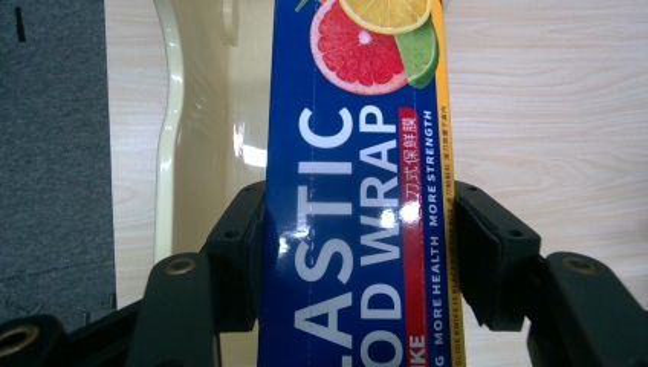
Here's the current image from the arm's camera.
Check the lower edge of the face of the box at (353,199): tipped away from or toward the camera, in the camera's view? toward
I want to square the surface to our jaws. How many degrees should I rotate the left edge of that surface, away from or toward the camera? turn it 1° away from the camera
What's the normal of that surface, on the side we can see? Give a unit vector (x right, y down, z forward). [0.02, -0.21, -0.98]
